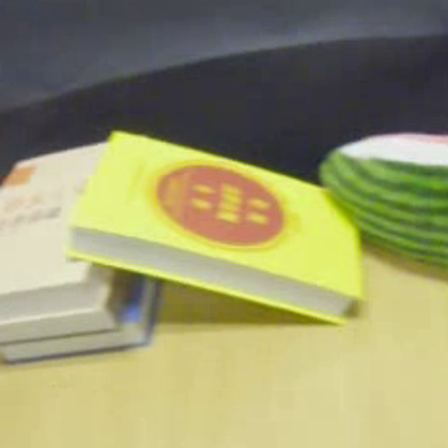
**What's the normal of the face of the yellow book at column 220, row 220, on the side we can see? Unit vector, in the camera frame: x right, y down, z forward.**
x=0.30, y=-0.72, z=-0.62

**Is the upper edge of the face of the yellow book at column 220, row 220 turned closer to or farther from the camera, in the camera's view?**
Farther from the camera

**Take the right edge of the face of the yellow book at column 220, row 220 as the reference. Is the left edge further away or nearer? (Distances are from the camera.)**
Nearer

